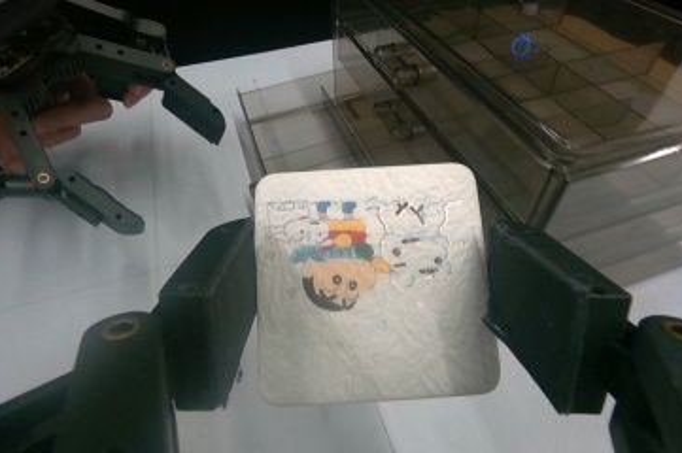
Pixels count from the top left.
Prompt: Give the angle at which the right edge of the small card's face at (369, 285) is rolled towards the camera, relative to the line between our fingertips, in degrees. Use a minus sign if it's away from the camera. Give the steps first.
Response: Normal (right, down, forward): (0.01, -0.18, -0.98)
Line between the fingertips: (1.00, 0.01, 0.02)
Result: 1

